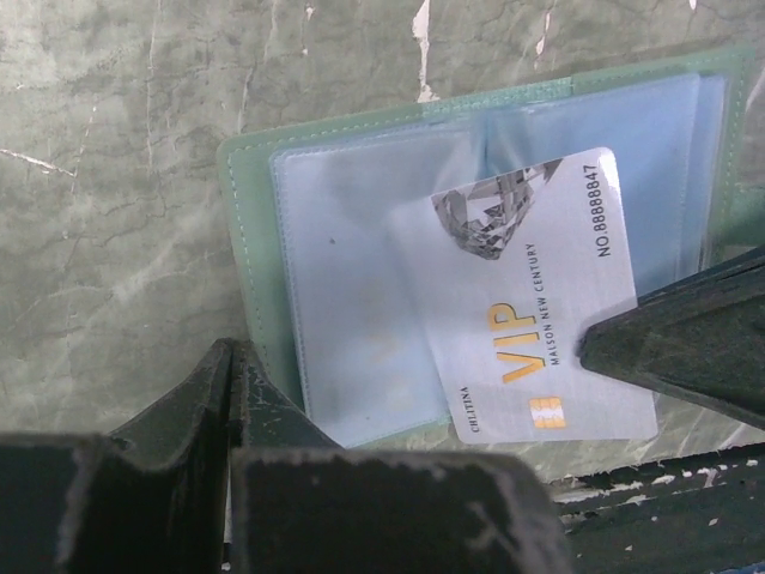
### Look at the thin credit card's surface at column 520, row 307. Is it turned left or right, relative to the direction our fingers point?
Left

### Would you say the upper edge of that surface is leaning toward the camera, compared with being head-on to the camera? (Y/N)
Y

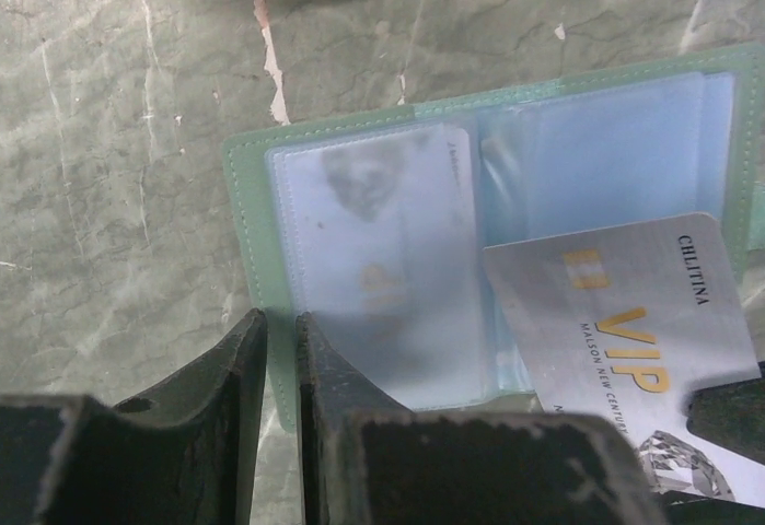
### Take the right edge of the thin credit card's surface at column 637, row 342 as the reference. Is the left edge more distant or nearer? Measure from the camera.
More distant

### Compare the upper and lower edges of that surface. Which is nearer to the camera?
Upper

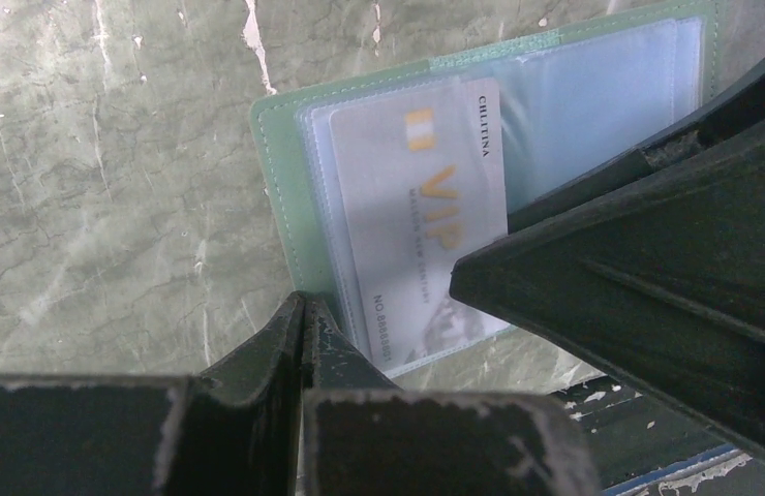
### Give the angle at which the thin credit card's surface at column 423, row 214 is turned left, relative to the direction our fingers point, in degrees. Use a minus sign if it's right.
-4

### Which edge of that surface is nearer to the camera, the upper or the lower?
Upper

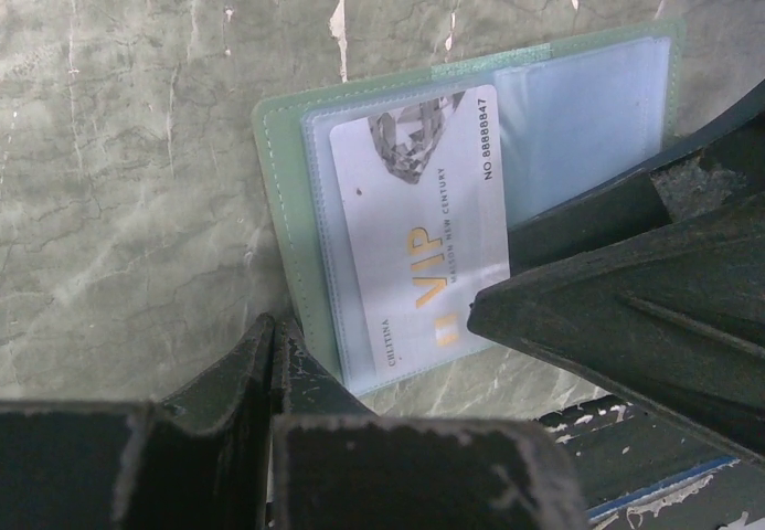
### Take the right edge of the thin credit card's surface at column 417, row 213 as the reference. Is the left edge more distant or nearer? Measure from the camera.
Nearer

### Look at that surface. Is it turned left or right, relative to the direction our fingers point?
Right

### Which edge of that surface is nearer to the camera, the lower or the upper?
Upper

